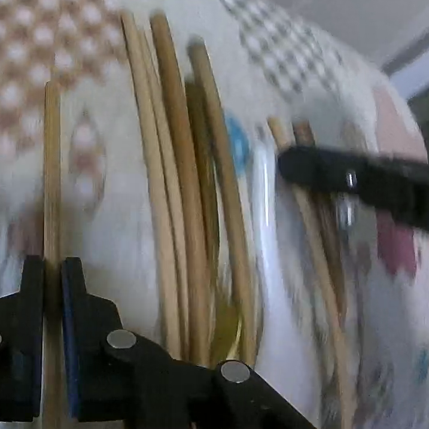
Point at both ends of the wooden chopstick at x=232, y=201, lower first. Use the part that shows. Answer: x=246, y=366 and x=193, y=39
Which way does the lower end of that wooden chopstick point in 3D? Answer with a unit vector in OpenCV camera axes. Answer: x=0.15, y=0.97, z=-0.17
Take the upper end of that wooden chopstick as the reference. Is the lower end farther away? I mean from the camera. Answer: No
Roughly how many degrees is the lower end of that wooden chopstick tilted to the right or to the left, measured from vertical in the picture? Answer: Right by 9 deg
